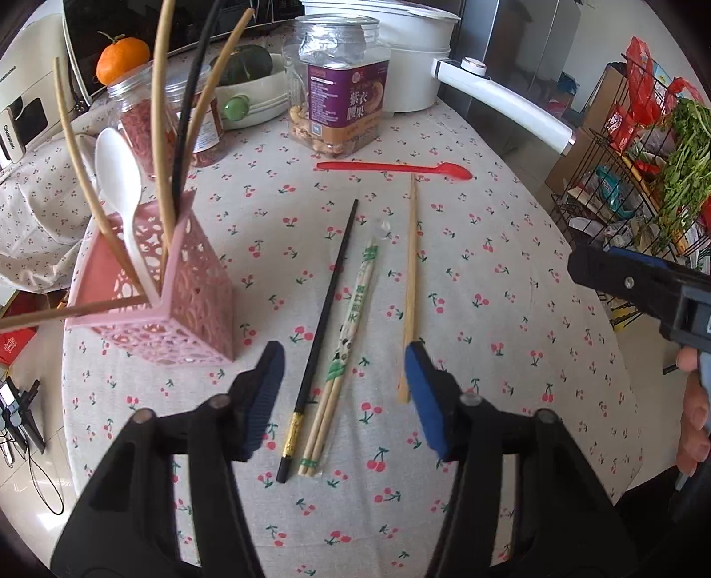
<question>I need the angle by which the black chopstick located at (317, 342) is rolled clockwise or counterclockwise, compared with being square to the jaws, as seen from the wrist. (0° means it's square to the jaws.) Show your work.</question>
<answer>Ends: upper (356, 199); lower (280, 483)
Axis, lower to upper (right, down, forward): [0.19, -0.86, 0.48]
Fingers: [-0.05, -0.30, 0.95]
Result: 18 degrees CW.</answer>
